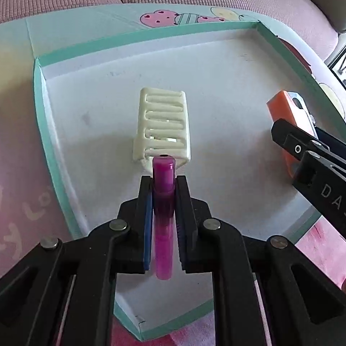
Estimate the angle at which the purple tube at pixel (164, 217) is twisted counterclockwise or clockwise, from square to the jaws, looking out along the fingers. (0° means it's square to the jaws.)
2 degrees counterclockwise.

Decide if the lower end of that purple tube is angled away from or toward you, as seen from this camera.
Away from me.

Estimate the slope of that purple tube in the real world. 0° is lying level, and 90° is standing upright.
37 degrees.

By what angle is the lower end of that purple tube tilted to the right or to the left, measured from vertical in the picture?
1 degree to the right.

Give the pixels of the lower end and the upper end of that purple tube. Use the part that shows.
(165, 279) and (163, 155)

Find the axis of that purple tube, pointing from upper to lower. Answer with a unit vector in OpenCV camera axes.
x=0.01, y=0.94, z=0.33

